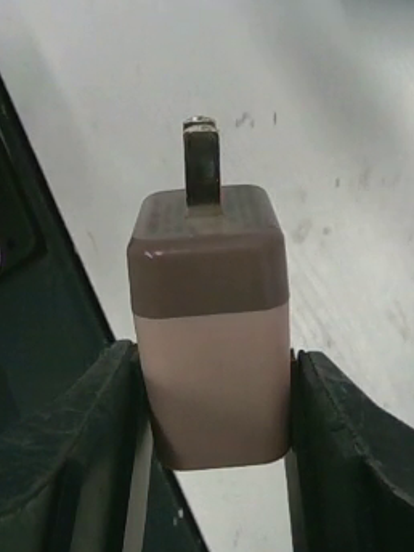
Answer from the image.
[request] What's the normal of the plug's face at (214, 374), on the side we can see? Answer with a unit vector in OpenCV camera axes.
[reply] (0.01, 0.37, -0.93)
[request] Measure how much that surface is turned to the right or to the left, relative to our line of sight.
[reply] 1° right
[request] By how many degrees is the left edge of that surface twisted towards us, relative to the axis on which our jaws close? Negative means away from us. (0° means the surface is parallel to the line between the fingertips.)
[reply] 2
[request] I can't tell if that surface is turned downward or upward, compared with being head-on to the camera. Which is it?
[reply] down
